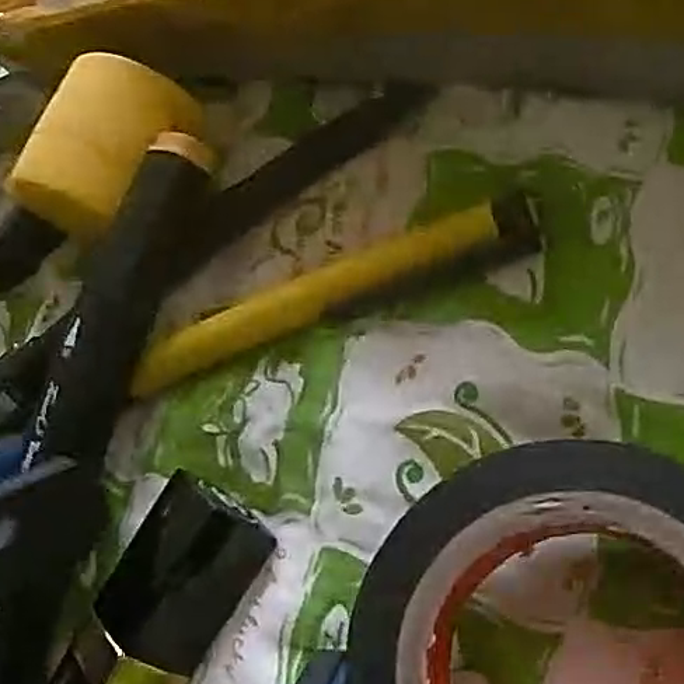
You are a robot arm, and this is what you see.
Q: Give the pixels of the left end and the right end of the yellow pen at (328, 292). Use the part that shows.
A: (126, 378) and (535, 215)
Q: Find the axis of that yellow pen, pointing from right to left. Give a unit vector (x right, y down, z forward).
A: (-0.87, 0.32, 0.36)
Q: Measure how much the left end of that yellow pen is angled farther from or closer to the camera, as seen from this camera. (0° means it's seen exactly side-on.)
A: farther by 22 deg
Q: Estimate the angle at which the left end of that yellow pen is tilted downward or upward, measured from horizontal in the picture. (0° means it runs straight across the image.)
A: down by 22 deg
